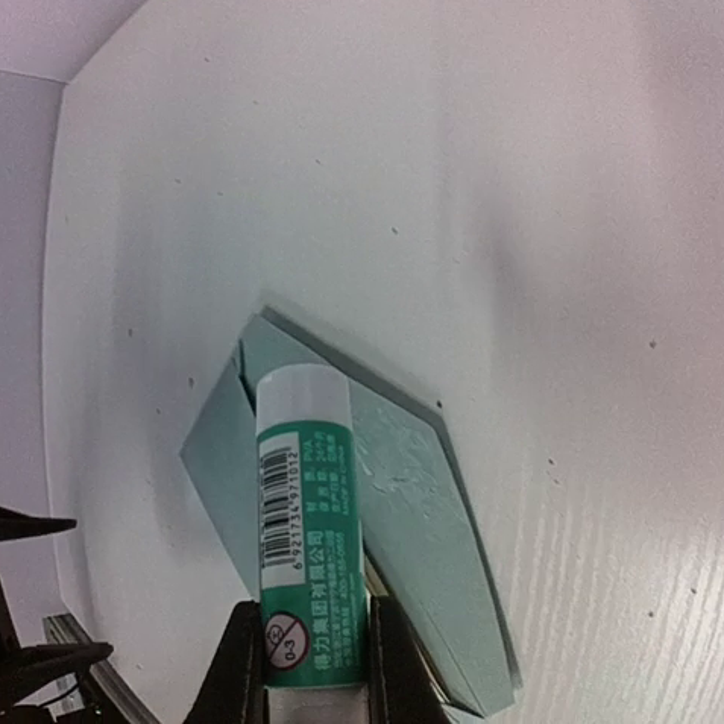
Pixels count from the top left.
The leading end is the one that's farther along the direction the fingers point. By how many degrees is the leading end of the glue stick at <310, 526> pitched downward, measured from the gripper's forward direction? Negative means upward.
-40
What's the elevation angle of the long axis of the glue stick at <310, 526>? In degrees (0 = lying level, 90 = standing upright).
17 deg
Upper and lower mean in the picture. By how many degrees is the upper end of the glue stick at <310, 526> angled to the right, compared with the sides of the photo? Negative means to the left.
-1
